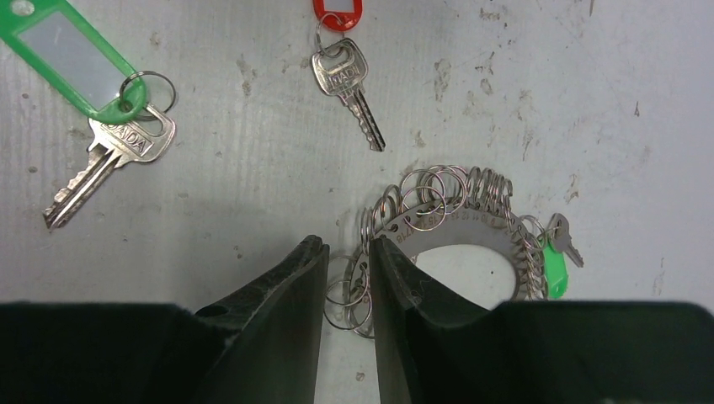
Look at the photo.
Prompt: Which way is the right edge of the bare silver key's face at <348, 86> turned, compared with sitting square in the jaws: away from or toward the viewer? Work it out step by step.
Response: Normal (right, down, forward): (0.47, 0.11, -0.88)
Line between the fingertips: (1.00, 0.00, 0.01)
Result: away from the viewer

